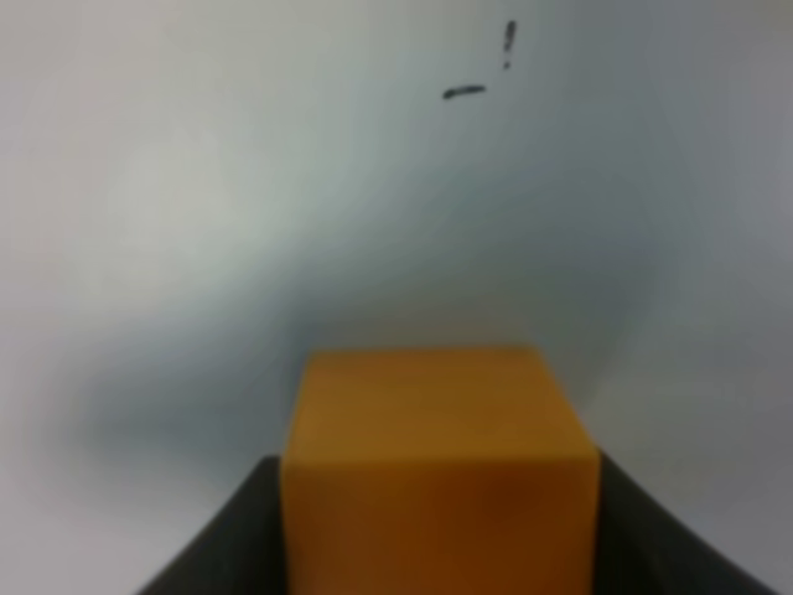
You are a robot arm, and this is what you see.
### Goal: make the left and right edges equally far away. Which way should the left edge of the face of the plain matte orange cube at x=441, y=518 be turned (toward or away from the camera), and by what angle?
Turn it away from the camera by 7 deg.

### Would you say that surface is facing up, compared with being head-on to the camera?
No.

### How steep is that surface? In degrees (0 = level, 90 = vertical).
5 deg.

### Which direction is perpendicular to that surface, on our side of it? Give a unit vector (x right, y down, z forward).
[0.06, 0.16, -0.98]

